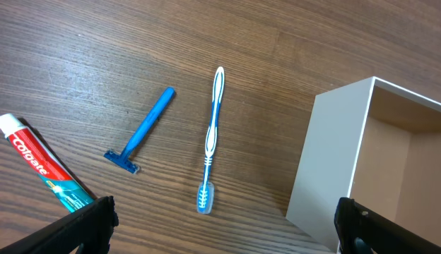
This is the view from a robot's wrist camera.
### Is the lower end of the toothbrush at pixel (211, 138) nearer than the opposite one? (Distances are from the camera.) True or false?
true

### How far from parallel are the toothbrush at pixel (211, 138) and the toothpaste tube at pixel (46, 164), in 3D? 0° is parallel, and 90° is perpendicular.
46 degrees

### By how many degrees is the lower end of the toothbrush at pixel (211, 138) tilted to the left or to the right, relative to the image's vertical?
8 degrees to the left

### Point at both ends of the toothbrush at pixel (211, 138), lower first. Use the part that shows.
(201, 213) and (221, 66)

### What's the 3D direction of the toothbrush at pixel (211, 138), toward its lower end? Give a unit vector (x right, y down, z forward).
[-0.13, 0.97, -0.19]

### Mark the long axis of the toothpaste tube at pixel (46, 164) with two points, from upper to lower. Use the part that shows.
(2, 115) and (83, 208)

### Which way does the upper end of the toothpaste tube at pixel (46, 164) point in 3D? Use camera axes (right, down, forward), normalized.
[-0.56, -0.81, -0.14]

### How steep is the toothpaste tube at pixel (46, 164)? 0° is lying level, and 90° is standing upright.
5 degrees

